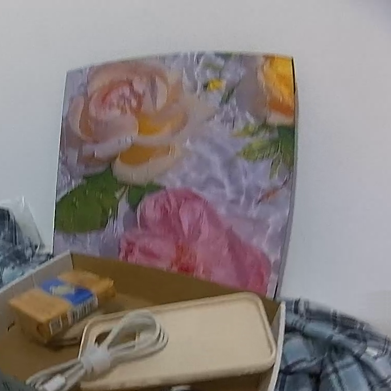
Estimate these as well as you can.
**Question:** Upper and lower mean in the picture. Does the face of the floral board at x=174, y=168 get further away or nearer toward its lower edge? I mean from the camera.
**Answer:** Nearer.

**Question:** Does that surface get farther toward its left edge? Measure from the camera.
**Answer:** Yes.

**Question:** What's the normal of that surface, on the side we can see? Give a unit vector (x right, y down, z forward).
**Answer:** (-0.31, -0.12, -0.94)

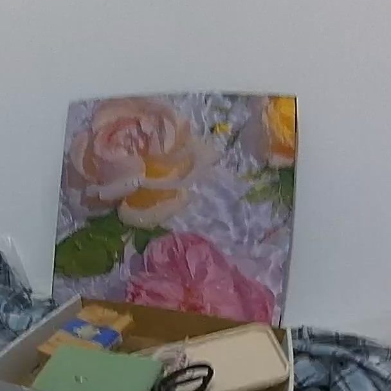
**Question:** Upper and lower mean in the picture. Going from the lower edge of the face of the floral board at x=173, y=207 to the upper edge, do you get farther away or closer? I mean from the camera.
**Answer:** Farther away.

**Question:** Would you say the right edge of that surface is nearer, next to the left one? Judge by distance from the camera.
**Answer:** Yes.

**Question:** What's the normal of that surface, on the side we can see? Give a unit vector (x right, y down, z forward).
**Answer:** (-0.24, -0.18, -0.96)

